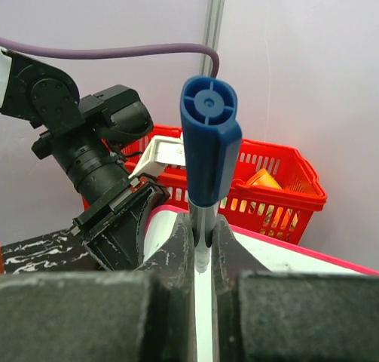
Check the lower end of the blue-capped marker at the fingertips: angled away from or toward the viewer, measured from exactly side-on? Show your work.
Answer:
Ends: lower x=200, y=271; upper x=214, y=76
Axis, upper to lower (right, down, forward): (0.02, 0.49, 0.87)
Result: away from the viewer
